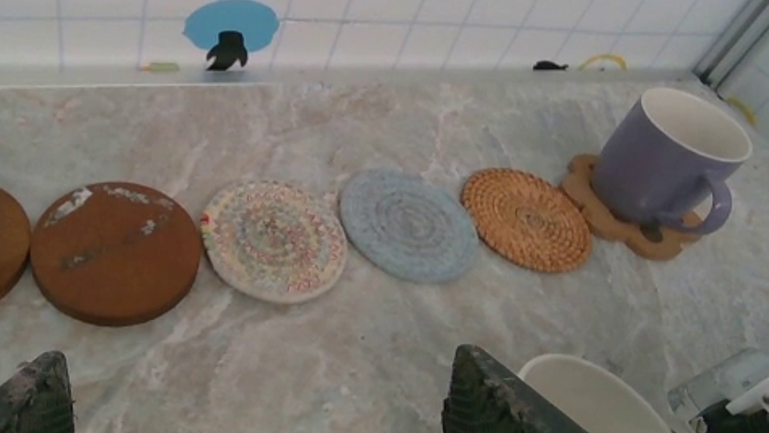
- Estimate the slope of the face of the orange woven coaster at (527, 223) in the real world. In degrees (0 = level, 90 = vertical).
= 0 degrees
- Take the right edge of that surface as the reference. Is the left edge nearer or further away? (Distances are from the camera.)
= nearer
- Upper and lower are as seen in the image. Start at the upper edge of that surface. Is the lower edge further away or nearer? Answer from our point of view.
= nearer
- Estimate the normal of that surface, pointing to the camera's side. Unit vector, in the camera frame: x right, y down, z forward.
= [0.32, -0.64, -0.70]
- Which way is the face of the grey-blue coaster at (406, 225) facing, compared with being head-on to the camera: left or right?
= right
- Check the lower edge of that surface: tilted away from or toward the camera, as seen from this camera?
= toward
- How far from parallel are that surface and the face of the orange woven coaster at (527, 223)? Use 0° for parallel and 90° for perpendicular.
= 0 degrees
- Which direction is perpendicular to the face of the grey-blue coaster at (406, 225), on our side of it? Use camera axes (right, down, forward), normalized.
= [0.32, -0.64, -0.70]
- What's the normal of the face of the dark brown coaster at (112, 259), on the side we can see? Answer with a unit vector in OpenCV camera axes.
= [0.33, -0.64, -0.69]
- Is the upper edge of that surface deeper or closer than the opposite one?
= deeper
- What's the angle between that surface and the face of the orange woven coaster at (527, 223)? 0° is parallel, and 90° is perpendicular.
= 1 degree
